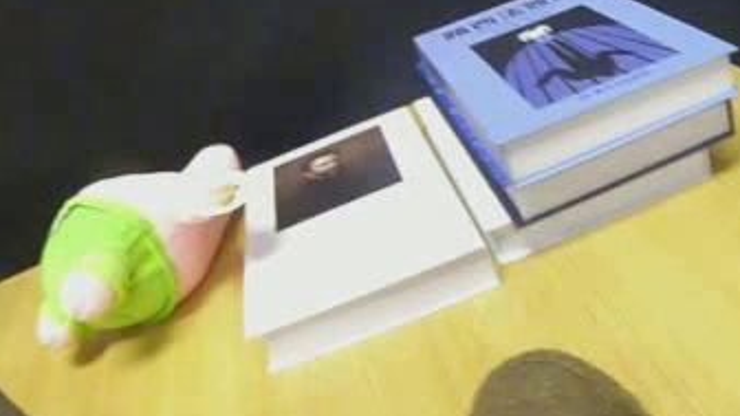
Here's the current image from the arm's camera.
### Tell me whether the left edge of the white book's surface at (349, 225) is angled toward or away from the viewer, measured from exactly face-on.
Away

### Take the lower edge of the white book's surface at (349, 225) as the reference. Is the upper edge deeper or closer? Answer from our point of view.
Deeper

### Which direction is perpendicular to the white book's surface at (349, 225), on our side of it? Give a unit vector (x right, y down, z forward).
(-0.38, -0.77, -0.51)

